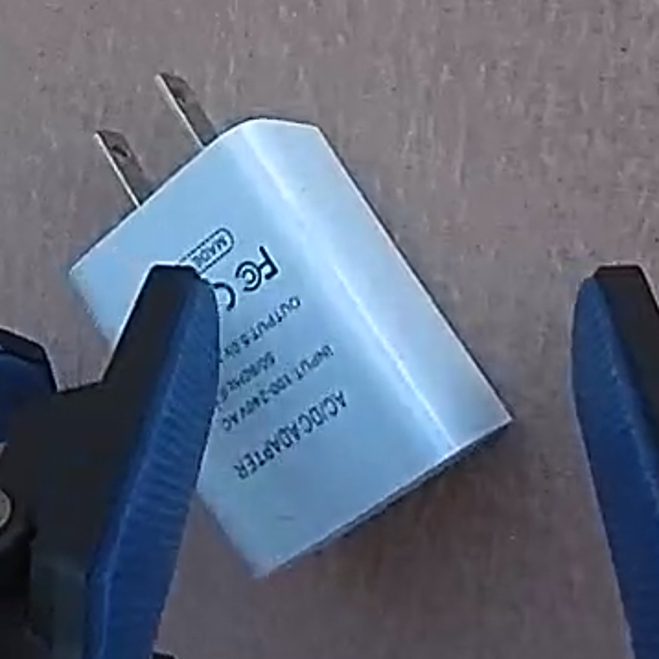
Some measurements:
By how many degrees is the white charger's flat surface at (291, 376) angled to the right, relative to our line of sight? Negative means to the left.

-28

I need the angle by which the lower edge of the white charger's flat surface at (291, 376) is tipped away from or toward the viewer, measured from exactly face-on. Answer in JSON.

{"direction": "away", "degrees": 7}

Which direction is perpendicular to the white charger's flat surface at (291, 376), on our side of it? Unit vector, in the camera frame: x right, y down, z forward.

(-0.43, 0.08, -0.90)

